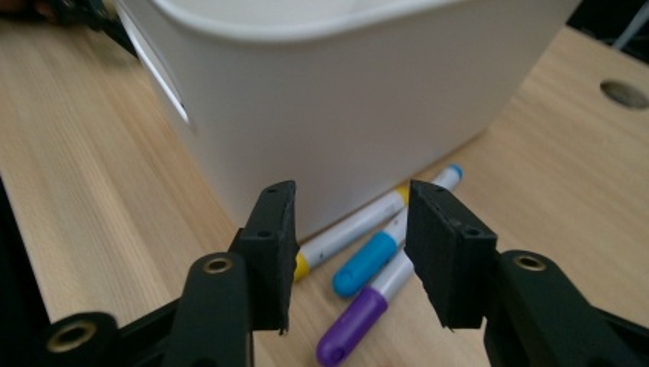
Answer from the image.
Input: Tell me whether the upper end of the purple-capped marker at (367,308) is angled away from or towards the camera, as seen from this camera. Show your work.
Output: Ends: upper (412,259); lower (319,361)
Axis, lower to upper (right, down, forward): [0.70, -0.54, 0.46]
Result: Away
